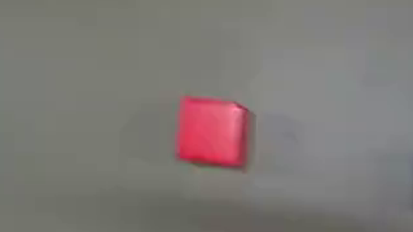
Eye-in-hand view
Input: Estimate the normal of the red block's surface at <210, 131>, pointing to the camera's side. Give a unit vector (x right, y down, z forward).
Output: (-0.21, -0.08, -0.97)
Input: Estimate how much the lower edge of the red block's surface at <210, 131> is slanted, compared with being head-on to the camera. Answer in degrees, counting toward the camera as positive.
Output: 3
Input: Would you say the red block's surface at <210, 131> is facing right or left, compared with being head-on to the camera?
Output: left
